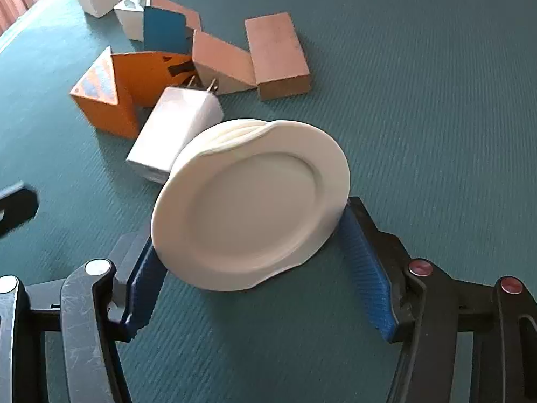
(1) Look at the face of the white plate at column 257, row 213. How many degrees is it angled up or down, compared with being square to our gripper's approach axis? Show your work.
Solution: Normal (right, down, forward): x=0.38, y=0.50, z=-0.78
Fingers: x=-0.03, y=-0.49, z=0.87
Result: down by 3°
